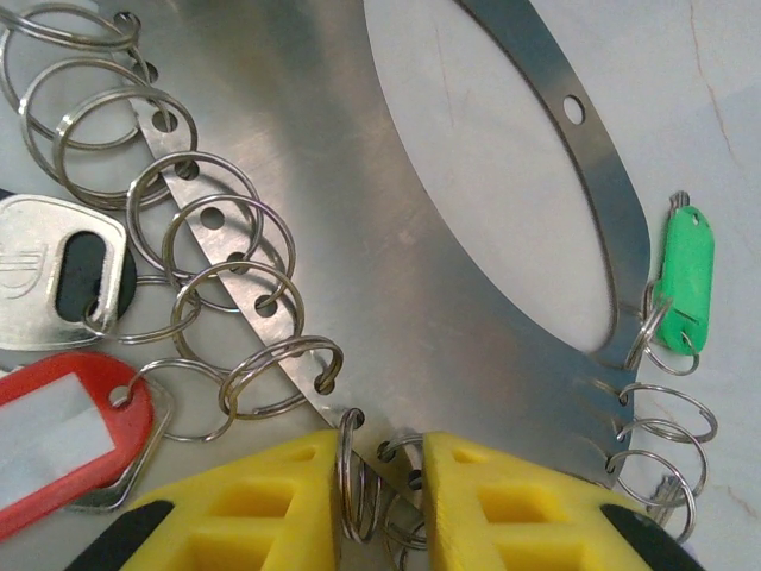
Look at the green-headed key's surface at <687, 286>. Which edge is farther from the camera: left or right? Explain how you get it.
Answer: Normal (right, down, forward): [0.40, -0.11, -0.91]
Result: right
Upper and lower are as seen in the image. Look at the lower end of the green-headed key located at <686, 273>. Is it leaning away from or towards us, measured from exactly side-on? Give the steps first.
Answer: Ends: lower <683, 354>; upper <690, 191>
Axis, upper to lower (right, down, forward): [-0.18, 0.96, -0.21]
Result: towards
